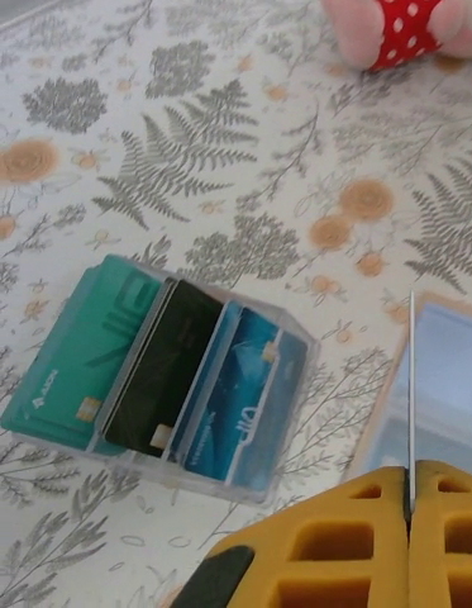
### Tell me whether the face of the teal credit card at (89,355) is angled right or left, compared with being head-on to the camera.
right

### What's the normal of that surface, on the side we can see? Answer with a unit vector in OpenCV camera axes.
(0.52, -0.14, -0.84)

